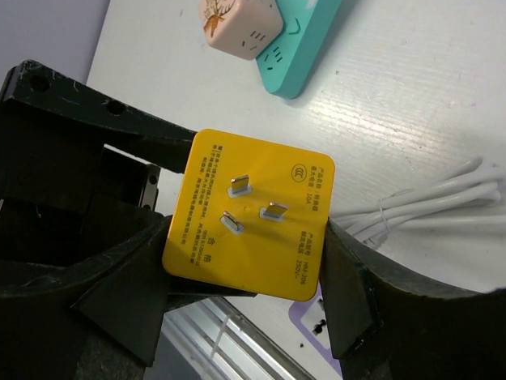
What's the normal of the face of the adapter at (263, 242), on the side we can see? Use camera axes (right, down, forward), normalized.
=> x=0.05, y=-0.24, z=-0.97
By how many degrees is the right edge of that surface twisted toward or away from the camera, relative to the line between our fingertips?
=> 4° away.
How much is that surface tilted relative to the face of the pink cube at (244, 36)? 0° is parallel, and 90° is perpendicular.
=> 84°.
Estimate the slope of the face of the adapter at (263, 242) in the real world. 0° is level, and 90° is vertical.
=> 39°.
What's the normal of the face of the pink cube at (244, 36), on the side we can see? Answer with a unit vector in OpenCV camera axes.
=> x=0.26, y=0.91, z=-0.31
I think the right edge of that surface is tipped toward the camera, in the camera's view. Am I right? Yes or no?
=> No.
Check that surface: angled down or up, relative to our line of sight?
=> Down.
